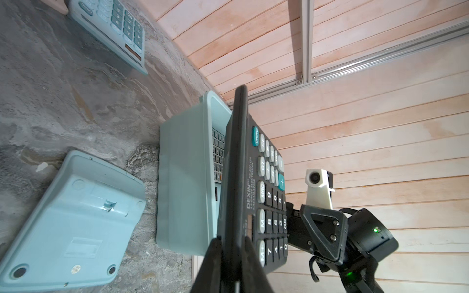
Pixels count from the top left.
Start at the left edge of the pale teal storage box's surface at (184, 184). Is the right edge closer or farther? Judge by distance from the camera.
closer
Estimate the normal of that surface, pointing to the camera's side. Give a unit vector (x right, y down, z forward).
x=-0.52, y=-0.21, z=-0.83
